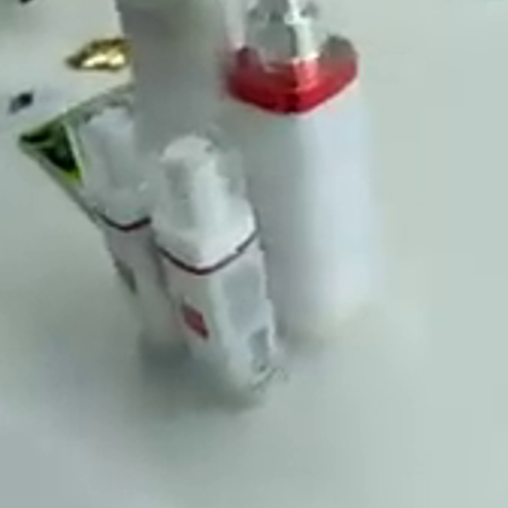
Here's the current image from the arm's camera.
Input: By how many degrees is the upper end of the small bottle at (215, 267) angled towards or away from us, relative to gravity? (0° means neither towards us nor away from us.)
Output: 7° away from us.
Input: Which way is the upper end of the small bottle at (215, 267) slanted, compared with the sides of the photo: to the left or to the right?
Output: To the left.
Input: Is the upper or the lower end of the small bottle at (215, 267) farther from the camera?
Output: The lower end.
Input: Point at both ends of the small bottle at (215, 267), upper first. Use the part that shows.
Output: (184, 137) and (247, 398)
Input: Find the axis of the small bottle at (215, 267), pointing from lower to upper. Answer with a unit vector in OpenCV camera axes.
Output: [-0.15, -0.79, -0.60]
